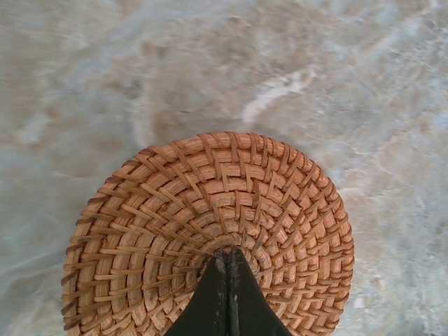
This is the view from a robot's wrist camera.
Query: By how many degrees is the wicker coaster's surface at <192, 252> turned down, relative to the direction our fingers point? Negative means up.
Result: -19
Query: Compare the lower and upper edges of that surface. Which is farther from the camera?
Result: Lower
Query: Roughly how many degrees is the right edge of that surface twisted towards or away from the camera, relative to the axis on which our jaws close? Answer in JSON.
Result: {"direction": "away", "degrees": 13}
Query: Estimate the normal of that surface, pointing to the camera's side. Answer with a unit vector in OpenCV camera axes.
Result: [0.21, 0.14, -0.97]
